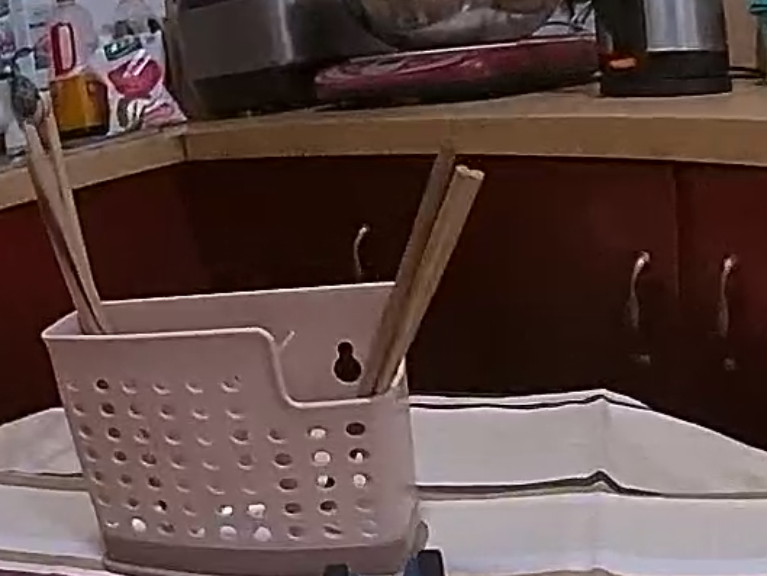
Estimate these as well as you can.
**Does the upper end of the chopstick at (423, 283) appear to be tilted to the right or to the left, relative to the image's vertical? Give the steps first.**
Ends: upper (471, 167); lower (375, 399)
Result: To the right

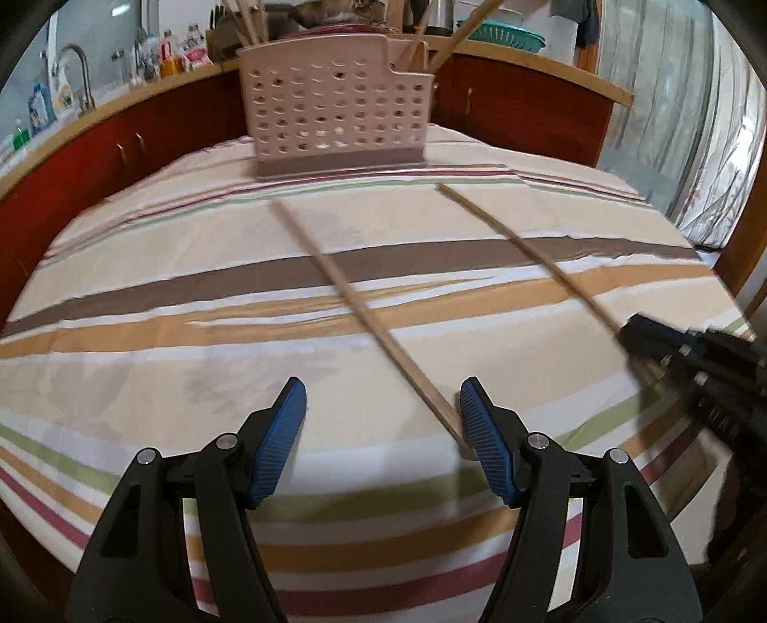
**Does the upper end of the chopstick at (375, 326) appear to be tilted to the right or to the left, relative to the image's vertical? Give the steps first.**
Ends: upper (274, 198); lower (479, 451)
Result: To the left

